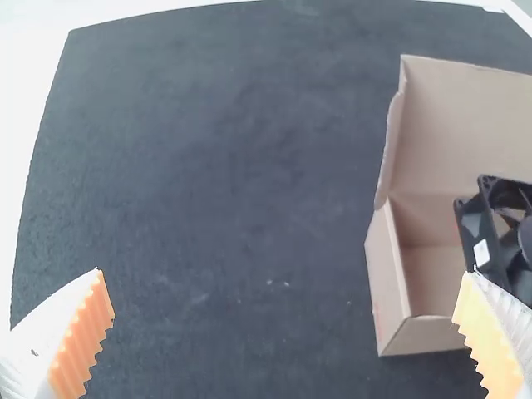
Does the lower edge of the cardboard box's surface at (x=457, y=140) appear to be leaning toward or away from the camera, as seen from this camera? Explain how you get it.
Normal (right, down, forward): x=0.01, y=0.39, z=-0.92
Result: away from the camera
